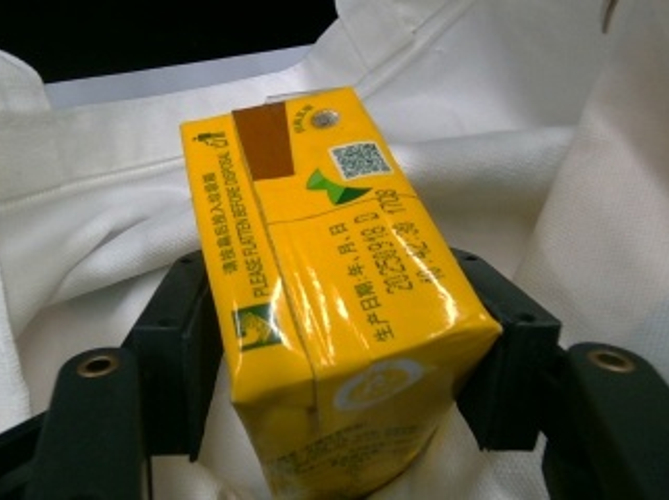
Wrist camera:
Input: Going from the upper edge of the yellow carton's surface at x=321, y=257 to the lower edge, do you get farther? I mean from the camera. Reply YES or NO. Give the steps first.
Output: Normal (right, down, forward): x=0.06, y=-0.50, z=-0.86
Result: NO
